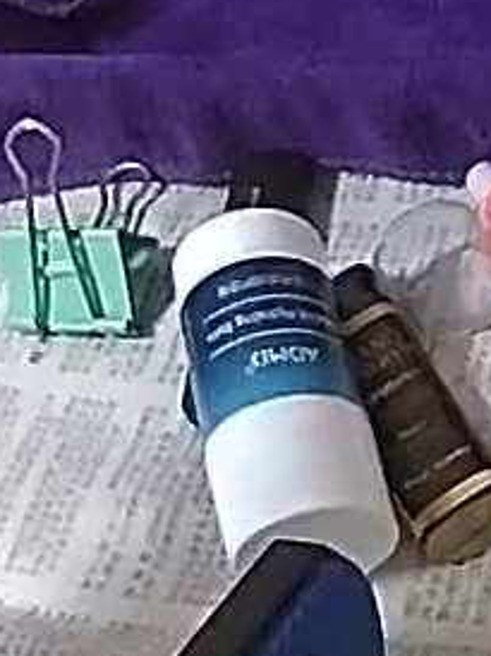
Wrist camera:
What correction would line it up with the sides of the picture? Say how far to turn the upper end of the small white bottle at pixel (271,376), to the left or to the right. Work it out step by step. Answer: Ends: upper (231,164); lower (322,586)
Result: turn it 12° to the right
